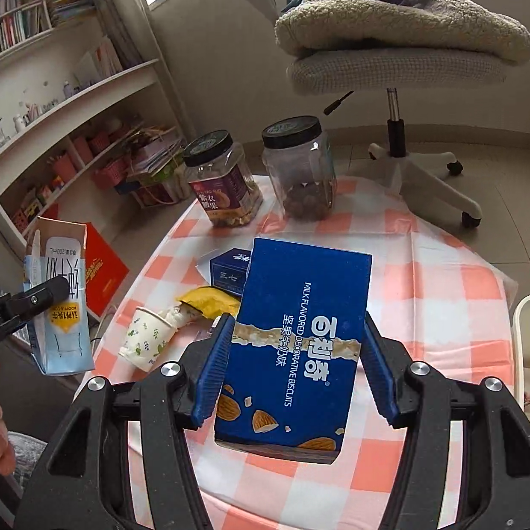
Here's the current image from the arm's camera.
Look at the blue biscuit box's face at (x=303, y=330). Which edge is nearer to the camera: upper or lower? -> lower
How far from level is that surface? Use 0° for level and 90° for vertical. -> 24 deg
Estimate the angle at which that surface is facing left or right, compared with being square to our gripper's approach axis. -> 1 deg right
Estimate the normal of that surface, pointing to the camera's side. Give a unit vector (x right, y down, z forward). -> [-0.09, -0.39, -0.91]
